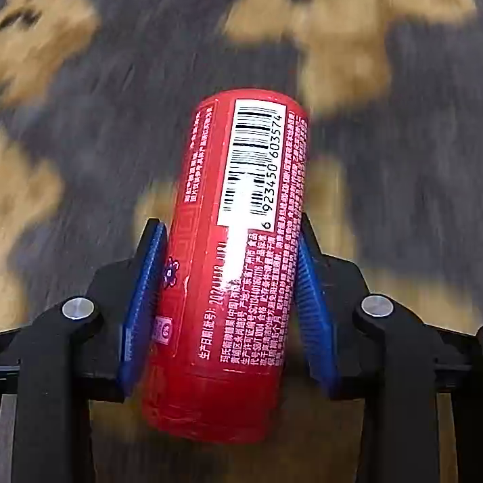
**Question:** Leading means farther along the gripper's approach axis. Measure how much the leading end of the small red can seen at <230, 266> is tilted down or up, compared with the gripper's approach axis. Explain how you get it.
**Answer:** Ends: upper <258, 89>; lower <199, 440>
Axis, lower to upper (right, down, forward): [0.15, -0.97, 0.18]
Fingers: [-0.04, -0.50, 0.86]
Result: up by 50°

